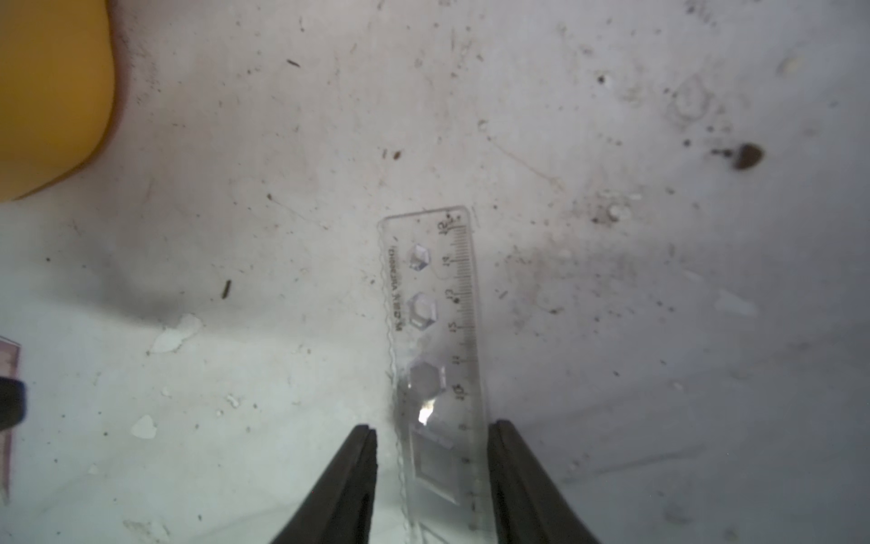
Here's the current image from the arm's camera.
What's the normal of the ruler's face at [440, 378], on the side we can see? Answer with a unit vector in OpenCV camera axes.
(-0.26, 0.03, -0.96)
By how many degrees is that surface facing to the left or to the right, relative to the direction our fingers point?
17 degrees to the left
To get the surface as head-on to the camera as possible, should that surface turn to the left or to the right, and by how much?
turn it 15 degrees to the right
